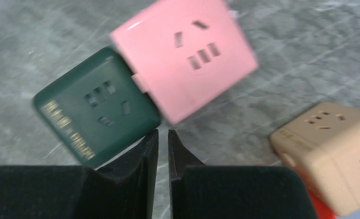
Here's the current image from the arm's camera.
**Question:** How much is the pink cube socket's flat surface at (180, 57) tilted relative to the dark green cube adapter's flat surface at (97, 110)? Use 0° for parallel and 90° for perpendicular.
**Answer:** 6 degrees

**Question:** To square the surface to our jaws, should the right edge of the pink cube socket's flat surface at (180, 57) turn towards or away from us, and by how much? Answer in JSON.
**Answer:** {"turn": "towards", "degrees": 1}

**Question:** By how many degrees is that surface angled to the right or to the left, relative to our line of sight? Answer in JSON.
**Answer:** {"direction": "right", "degrees": 4}

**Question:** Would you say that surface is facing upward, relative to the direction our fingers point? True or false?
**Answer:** True

